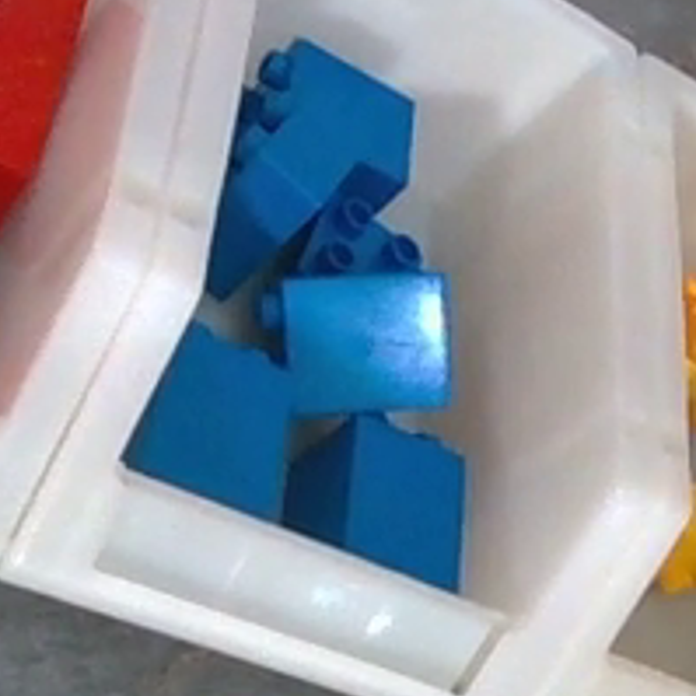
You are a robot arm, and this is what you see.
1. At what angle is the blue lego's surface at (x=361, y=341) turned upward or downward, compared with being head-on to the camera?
3° downward
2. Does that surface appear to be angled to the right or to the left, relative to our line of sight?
to the right
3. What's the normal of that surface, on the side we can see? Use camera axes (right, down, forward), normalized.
(0.15, 0.06, -0.99)
